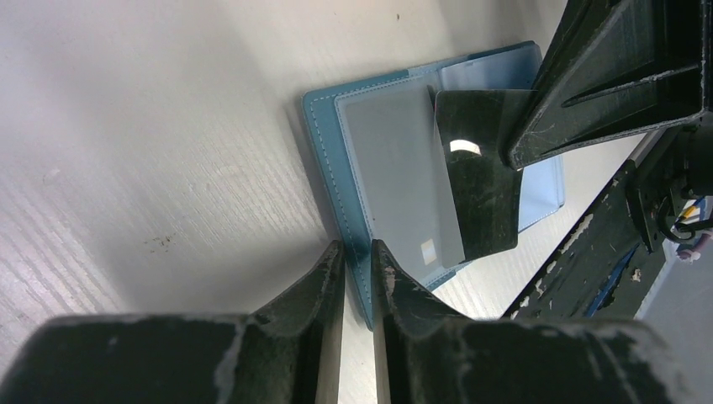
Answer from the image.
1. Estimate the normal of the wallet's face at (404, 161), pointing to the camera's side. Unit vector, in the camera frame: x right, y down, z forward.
[0.51, 0.06, -0.86]
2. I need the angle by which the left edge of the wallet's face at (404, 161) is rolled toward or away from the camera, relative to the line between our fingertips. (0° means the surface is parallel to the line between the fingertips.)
31° toward the camera
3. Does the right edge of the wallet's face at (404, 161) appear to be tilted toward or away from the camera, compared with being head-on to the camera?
away from the camera
